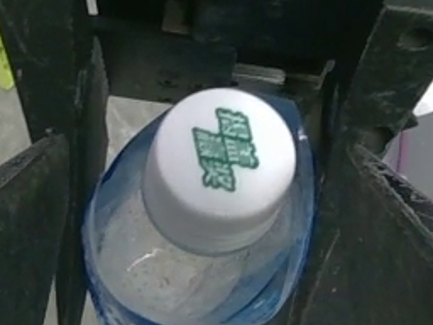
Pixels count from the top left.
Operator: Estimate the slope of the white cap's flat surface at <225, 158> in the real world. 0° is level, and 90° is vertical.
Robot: 18 degrees
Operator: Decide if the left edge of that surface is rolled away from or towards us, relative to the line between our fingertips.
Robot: towards
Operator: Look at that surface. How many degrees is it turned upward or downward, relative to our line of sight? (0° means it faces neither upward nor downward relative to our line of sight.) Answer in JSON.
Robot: {"direction": "up", "degrees": 22}
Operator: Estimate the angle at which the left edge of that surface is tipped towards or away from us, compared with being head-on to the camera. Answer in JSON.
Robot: {"direction": "towards", "degrees": 8}
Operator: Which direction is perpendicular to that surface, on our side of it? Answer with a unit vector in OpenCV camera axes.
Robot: (0.12, -0.37, -0.92)
